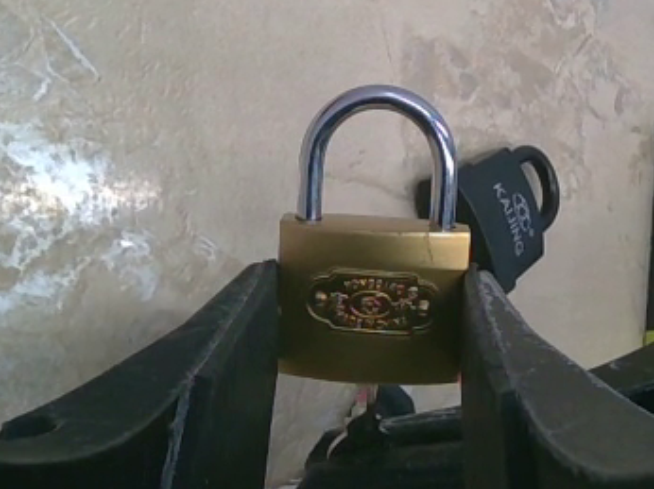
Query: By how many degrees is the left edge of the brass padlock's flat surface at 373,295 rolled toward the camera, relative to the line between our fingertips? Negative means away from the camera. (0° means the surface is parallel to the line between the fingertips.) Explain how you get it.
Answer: Normal (right, down, forward): x=-0.19, y=0.23, z=-0.95
Line between the fingertips: x=1.00, y=0.01, z=-0.09
Result: -6
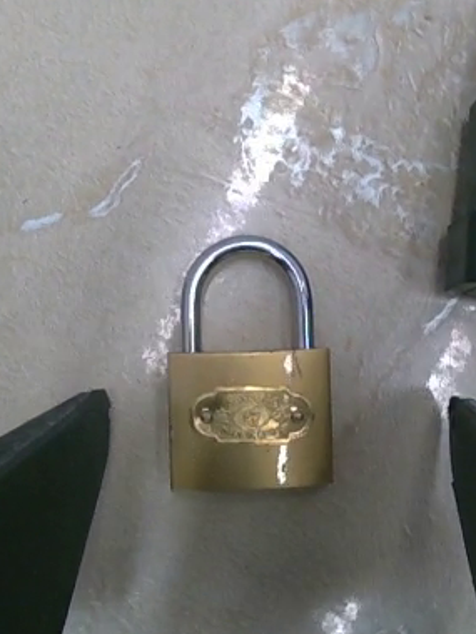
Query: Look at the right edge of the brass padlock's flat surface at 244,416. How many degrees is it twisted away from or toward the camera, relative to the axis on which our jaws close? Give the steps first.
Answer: Normal (right, down, forward): x=0.01, y=-0.04, z=-1.00
Line between the fingertips: x=1.00, y=0.01, z=-0.10
Result: away from the camera by 6°
